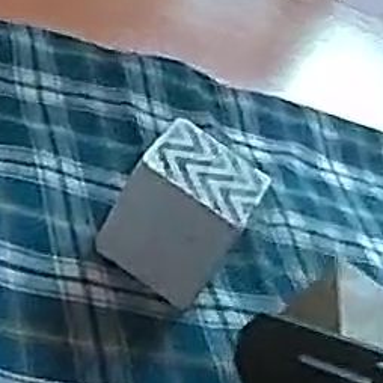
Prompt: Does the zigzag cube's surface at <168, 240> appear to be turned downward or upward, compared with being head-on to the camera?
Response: down

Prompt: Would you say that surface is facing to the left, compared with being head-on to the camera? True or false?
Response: true

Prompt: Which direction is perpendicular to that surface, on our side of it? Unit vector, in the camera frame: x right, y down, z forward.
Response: x=-0.28, y=0.42, z=-0.86

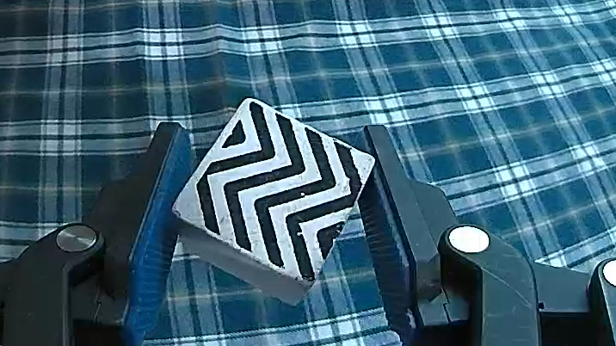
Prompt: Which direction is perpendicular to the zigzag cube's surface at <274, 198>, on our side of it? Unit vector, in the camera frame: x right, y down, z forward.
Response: x=0.13, y=-0.55, z=-0.83

